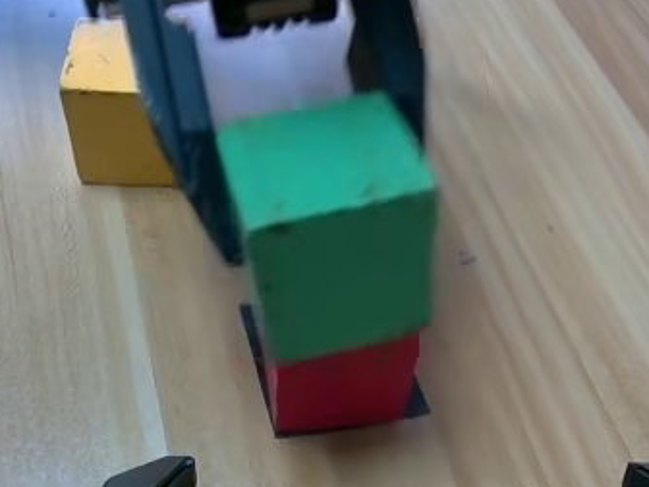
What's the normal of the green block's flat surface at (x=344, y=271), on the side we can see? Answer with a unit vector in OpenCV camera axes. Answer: (0.23, 0.57, -0.79)
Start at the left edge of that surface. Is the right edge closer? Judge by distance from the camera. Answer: no
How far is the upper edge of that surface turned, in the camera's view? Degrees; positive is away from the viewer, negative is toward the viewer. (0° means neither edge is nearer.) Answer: -38
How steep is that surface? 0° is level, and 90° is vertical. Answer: 81°
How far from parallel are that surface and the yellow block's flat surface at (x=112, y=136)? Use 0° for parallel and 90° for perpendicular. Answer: 15°
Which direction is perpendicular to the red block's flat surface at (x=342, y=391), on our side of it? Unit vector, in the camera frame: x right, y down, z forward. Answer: (0.18, 0.66, -0.73)
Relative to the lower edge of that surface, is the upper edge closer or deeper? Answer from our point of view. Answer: closer
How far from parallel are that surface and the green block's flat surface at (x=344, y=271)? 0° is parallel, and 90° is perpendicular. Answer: 7°
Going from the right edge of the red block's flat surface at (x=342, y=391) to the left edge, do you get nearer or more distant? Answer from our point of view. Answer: nearer
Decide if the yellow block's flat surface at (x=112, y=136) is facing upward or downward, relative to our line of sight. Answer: down
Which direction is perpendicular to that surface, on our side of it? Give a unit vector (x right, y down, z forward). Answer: (0.00, 0.69, -0.72)
